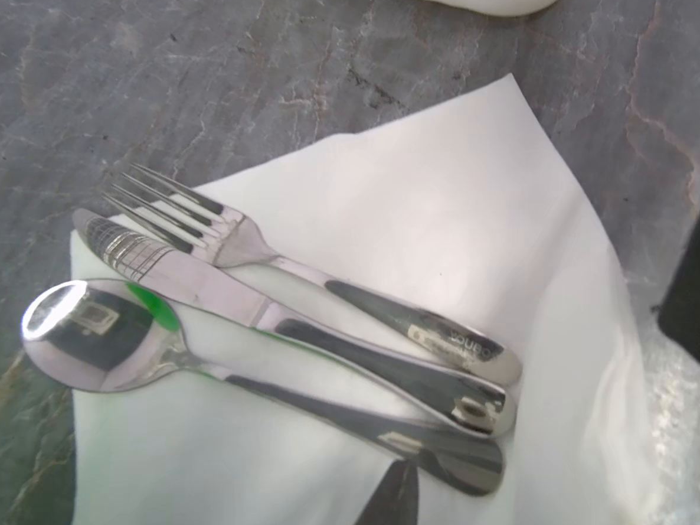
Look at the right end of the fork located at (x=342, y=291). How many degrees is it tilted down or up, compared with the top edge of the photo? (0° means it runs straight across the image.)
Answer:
Down by 25 deg.
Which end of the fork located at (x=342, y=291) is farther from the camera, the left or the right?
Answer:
The left end.
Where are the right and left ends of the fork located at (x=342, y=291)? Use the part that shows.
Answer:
(x=521, y=372) and (x=109, y=184)
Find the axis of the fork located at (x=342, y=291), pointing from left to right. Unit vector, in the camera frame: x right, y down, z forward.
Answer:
[0.84, 0.37, -0.40]
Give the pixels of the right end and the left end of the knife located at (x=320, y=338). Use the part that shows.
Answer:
(x=513, y=422) and (x=64, y=225)
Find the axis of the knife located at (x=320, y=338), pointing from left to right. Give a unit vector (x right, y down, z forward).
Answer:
[0.85, 0.34, -0.39]
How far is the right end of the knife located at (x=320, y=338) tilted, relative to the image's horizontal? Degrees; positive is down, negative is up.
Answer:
24
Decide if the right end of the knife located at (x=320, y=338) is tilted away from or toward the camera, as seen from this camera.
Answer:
Toward the camera.
